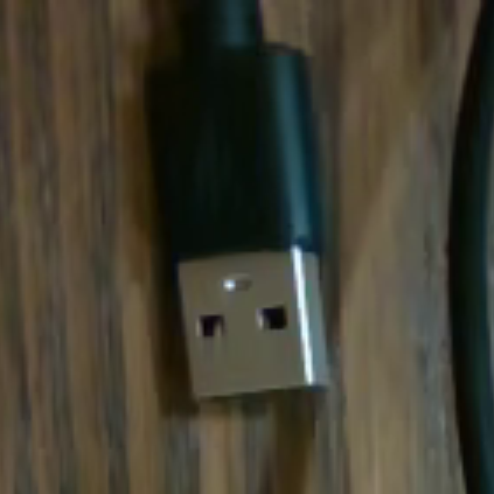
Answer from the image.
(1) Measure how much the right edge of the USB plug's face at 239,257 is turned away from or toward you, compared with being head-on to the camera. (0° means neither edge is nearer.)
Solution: 16° toward.
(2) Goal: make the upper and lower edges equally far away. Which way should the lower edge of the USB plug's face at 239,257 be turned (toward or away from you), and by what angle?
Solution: Turn it 6° away from me.
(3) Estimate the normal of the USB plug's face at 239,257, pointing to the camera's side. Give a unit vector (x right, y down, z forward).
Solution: [-0.27, -0.11, -0.96]
